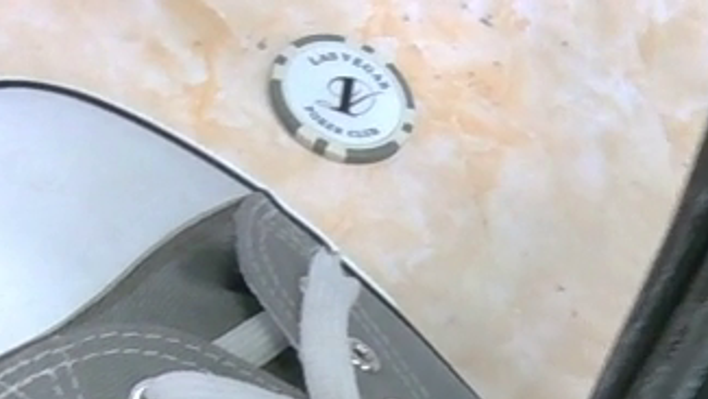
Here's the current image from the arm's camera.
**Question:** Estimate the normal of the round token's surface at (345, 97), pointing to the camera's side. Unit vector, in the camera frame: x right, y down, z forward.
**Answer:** x=0.23, y=-0.56, z=-0.80

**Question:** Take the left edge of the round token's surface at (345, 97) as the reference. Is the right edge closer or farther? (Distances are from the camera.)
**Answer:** Farther

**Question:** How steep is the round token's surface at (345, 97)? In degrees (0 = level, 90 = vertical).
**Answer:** 0°

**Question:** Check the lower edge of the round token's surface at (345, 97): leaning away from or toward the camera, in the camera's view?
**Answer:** Toward the camera

